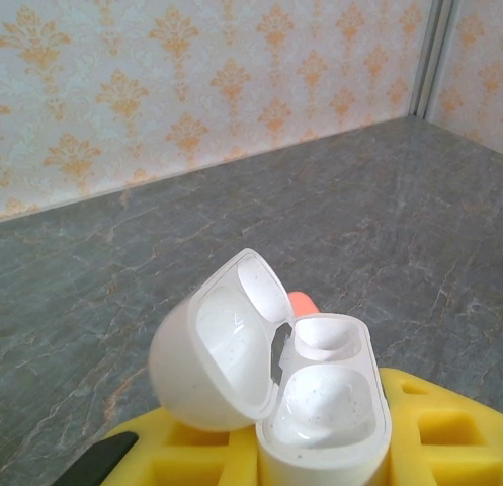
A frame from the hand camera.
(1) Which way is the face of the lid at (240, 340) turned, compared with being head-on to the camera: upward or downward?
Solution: up
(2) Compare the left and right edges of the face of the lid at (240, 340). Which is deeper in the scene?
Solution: right
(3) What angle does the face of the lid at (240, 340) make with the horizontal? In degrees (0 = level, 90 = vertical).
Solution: 51 deg
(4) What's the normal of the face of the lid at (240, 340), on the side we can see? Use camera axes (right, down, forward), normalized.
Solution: x=0.75, y=-0.59, z=-0.30
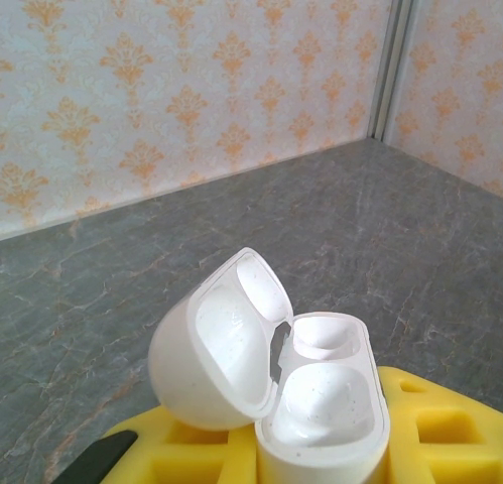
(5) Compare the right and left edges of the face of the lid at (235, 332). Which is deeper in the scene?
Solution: right
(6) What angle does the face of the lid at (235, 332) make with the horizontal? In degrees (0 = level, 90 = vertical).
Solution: 46 deg
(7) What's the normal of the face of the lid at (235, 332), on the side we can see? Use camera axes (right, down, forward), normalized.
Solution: x=0.73, y=-0.52, z=-0.45
